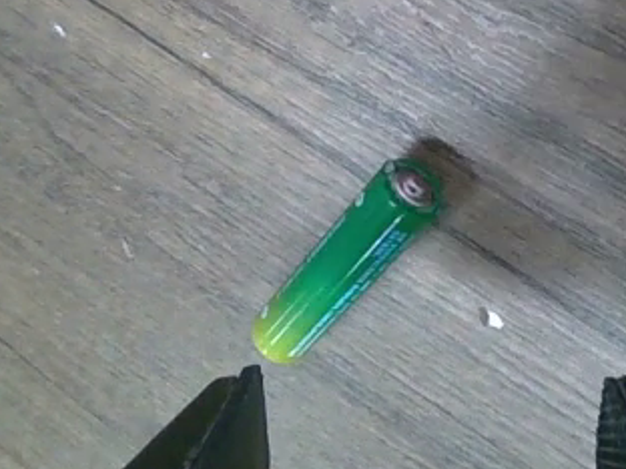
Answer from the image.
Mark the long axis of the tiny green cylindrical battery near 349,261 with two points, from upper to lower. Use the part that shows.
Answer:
431,172 and 263,354
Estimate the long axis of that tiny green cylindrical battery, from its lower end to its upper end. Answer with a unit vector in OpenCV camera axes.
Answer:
(0.47, -0.56, -0.68)
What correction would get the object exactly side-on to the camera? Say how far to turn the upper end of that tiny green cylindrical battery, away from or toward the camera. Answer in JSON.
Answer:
{"turn": "away", "degrees": 43}
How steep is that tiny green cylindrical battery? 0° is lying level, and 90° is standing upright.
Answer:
2°.
